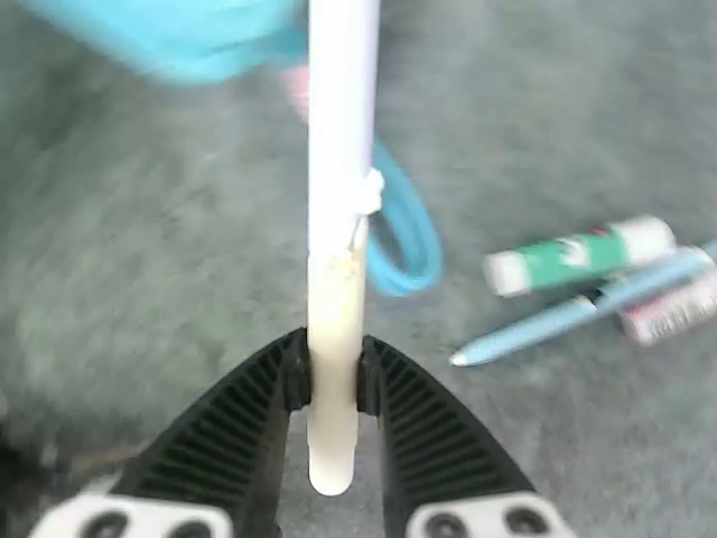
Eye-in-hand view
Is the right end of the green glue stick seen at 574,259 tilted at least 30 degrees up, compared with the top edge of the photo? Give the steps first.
Ends: right 673,234; left 487,280
Result: No

